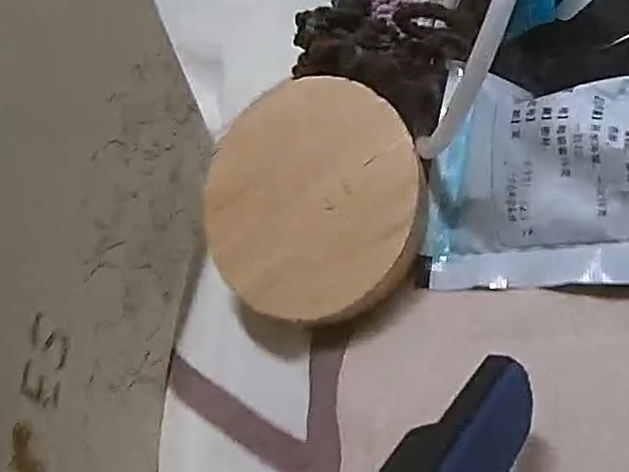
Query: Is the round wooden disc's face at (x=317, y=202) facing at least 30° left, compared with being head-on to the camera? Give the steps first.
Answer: Normal (right, down, forward): [-0.32, -0.21, -0.92]
Result: No.
